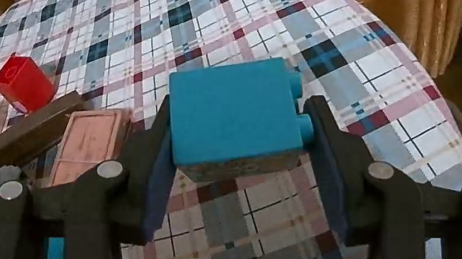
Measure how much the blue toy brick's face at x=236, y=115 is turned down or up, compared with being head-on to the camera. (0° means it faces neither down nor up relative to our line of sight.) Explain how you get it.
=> Normal (right, down, forward): [-0.07, -0.30, -0.95]
Result: Up by 20 degrees.
